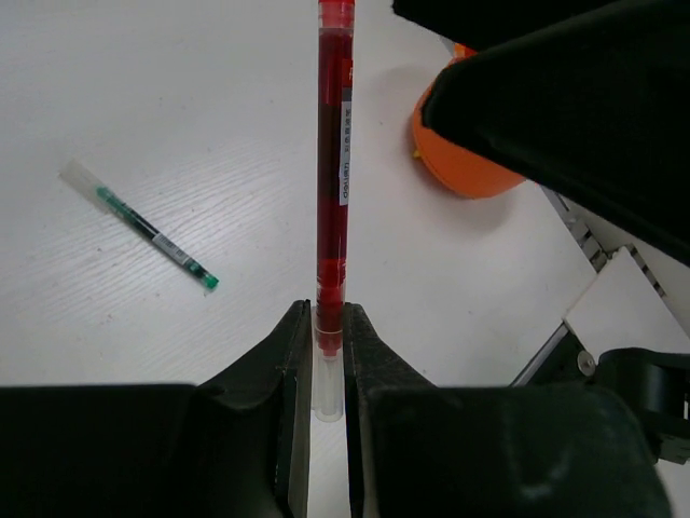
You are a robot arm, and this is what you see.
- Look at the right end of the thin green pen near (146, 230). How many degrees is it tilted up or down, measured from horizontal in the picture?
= 38° down.
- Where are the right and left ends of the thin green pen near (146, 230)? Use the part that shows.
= (216, 285) and (66, 166)
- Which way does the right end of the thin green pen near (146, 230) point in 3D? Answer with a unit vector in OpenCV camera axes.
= x=0.77, y=0.63, z=0.10
